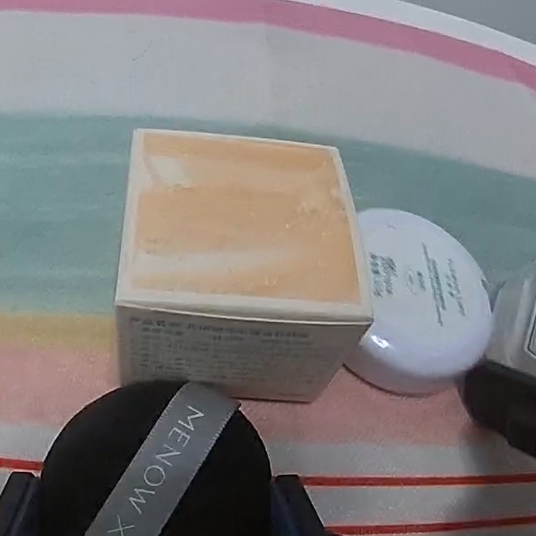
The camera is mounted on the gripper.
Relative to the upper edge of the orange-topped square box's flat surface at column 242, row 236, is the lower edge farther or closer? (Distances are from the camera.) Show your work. Normal (right, down, forward): x=0.20, y=-0.54, z=-0.82
Result: Closer.
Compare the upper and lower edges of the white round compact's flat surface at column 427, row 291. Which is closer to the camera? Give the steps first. Normal (right, down, forward): x=0.18, y=-0.58, z=-0.80
Result: Lower.
